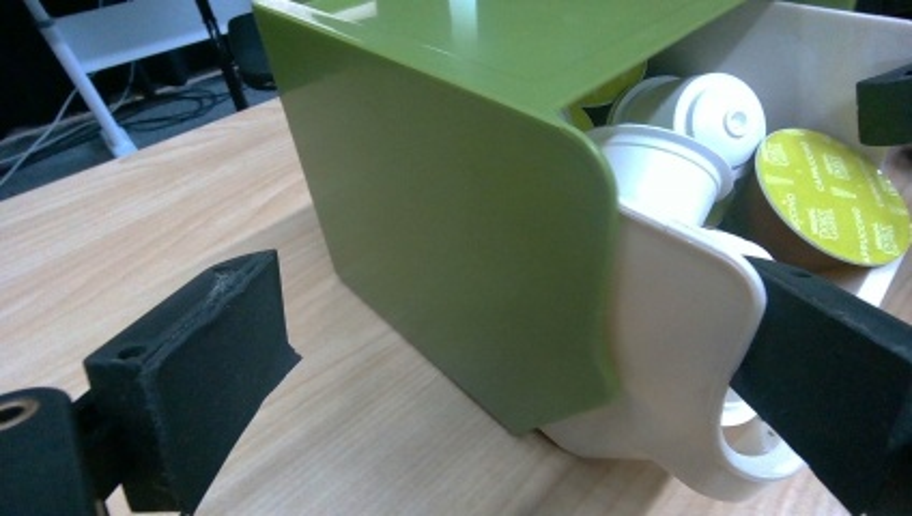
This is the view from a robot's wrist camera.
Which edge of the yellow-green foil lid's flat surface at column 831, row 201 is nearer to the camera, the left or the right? The left edge
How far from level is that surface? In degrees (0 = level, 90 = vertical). 20°
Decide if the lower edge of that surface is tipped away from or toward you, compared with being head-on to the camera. Toward me
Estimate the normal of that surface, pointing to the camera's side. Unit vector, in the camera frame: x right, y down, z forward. [0.09, -0.45, -0.89]
